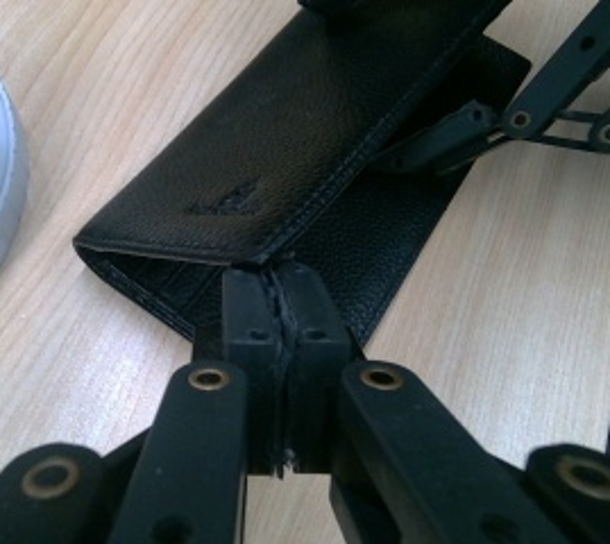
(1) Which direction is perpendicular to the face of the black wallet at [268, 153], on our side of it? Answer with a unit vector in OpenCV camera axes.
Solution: (-0.24, -0.63, -0.74)
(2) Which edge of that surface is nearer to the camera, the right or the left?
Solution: right
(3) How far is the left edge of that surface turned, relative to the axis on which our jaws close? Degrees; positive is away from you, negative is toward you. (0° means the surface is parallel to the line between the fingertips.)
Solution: 22
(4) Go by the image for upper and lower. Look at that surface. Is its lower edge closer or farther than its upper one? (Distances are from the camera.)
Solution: closer
